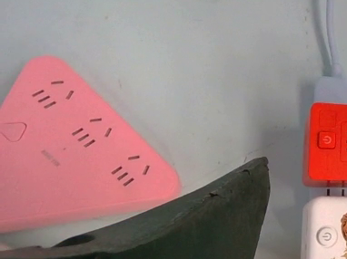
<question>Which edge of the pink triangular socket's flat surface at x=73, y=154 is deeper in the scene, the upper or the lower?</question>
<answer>the upper edge</answer>
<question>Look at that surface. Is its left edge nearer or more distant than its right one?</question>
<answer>more distant</answer>
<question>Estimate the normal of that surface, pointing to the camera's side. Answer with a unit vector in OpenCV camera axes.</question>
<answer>x=-0.08, y=-0.34, z=-0.94</answer>
